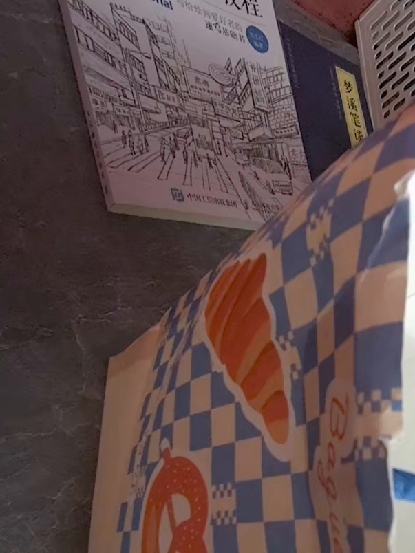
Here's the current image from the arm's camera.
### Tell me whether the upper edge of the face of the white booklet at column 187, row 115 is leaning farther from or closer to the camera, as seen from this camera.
Farther

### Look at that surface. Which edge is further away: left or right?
Right

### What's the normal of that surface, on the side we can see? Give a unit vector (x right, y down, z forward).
[0.47, -0.36, -0.80]

